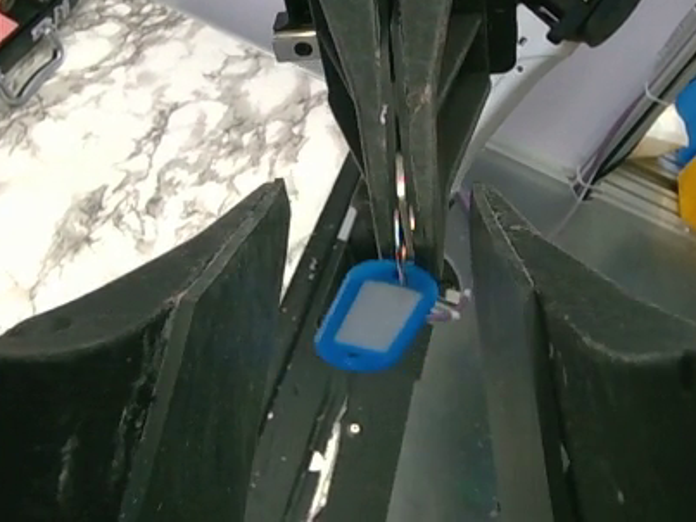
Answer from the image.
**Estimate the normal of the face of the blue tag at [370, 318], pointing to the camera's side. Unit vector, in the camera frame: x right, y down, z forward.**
[-0.13, 0.66, -0.74]

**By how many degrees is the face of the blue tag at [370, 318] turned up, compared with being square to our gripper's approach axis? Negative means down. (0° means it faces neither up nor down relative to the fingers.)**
20

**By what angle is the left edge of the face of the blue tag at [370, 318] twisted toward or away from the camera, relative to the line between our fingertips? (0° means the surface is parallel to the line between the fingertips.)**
Away by 3 degrees.

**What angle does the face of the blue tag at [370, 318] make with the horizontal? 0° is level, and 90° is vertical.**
79 degrees.

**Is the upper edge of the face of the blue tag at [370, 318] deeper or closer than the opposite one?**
Closer.

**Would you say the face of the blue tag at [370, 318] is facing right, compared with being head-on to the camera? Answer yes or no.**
No.

